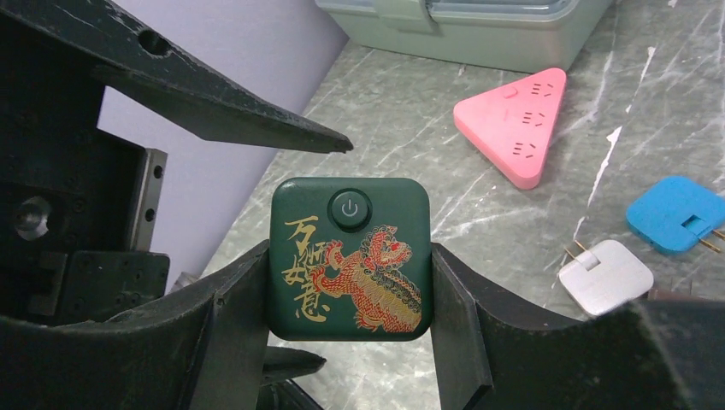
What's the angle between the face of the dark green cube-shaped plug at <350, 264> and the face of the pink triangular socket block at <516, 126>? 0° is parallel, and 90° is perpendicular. 21 deg
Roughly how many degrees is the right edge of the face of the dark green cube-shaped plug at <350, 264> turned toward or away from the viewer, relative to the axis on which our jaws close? 1 deg toward
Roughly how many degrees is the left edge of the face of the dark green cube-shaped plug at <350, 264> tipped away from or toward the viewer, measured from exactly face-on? 4 deg away
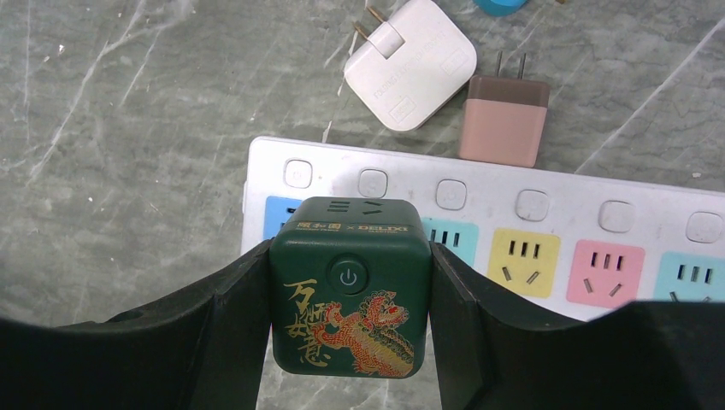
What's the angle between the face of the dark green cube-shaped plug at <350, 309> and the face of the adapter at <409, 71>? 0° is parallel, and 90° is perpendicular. 6 deg
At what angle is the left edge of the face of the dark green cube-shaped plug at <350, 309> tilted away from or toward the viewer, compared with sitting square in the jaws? 4 deg away
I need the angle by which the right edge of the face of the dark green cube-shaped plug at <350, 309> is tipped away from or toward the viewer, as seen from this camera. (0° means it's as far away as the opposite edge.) 7 deg toward
